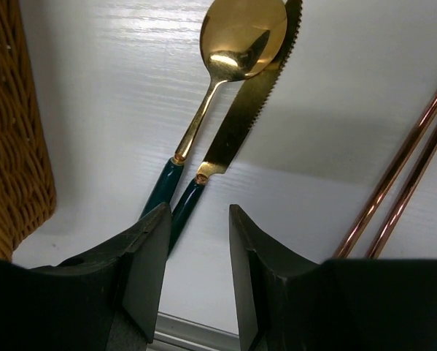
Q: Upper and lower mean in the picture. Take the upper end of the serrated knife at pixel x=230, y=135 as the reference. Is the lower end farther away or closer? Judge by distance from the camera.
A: Farther away.
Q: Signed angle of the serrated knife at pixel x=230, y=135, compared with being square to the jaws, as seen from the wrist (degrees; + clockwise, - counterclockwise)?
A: 30
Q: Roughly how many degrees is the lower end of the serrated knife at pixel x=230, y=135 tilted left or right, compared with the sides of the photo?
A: Left by 33 deg.
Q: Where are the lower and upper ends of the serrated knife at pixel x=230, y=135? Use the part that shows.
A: x=159, y=248 and x=312, y=7
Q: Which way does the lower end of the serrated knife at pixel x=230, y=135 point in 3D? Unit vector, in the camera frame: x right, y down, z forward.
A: x=-0.50, y=0.75, z=0.44
